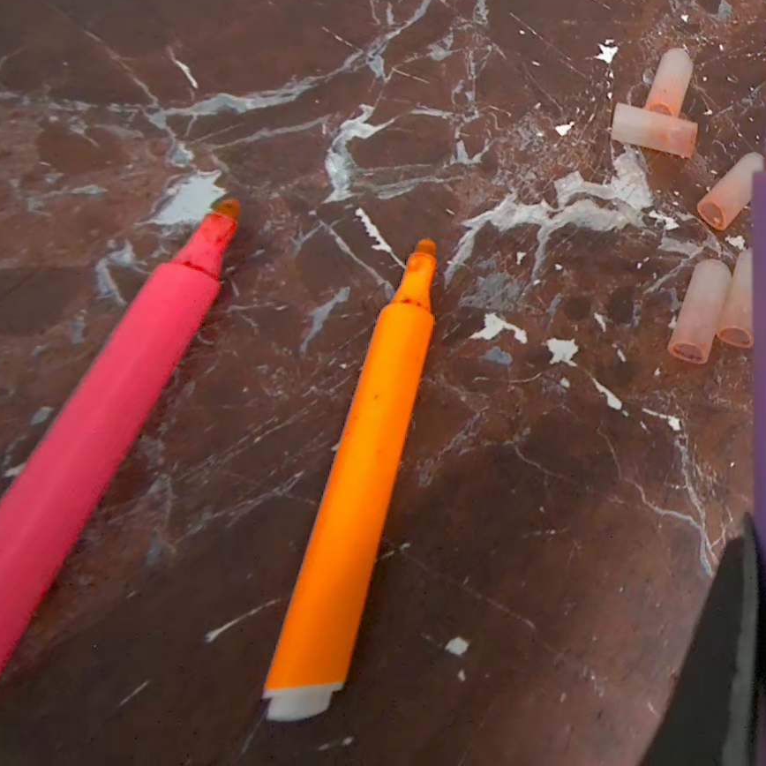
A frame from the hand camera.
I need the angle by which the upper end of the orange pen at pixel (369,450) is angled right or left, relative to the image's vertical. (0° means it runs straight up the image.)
15 deg right
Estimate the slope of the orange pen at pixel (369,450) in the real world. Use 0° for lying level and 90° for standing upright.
1 deg
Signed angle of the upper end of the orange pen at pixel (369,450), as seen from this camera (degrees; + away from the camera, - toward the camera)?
14
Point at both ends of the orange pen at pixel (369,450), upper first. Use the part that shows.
(427,239) and (294,720)
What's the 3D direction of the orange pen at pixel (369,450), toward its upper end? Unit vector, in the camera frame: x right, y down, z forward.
x=0.18, y=-0.94, z=0.30
